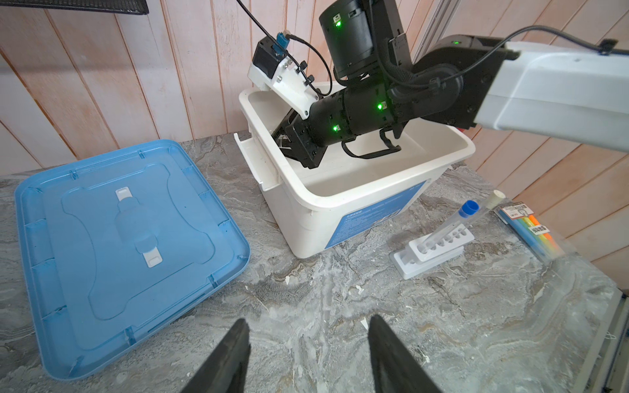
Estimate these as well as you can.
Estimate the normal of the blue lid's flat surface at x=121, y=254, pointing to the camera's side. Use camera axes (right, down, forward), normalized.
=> (0.19, -0.65, -0.74)
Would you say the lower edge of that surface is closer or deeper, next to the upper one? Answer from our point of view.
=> closer
